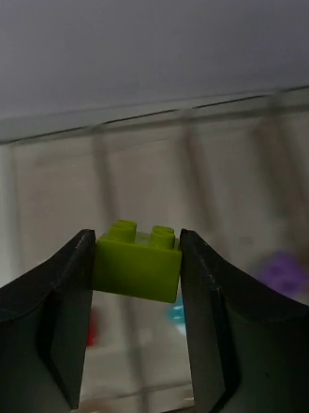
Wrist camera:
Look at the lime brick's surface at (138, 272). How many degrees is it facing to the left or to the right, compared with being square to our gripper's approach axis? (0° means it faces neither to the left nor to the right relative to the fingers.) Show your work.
Normal (right, down, forward): (0.01, 0.16, -0.99)
Fingers: (-0.02, -0.79, 0.61)
Result: Left by 2°
